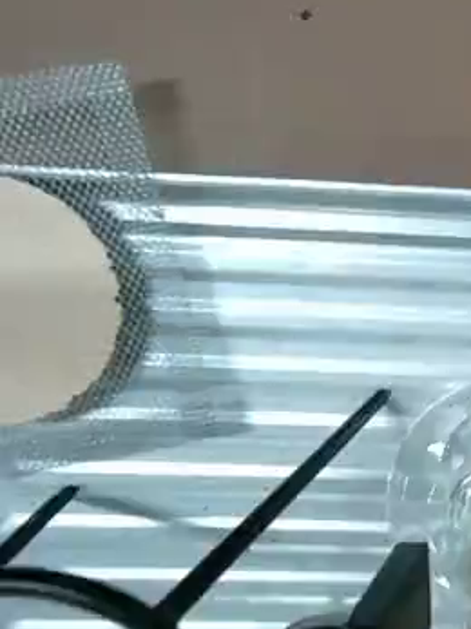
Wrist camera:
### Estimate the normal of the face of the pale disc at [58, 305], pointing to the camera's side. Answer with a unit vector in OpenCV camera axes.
(-0.36, 0.06, -0.93)

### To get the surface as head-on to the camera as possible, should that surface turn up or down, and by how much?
turn it up by 4 degrees

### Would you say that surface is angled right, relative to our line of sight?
no

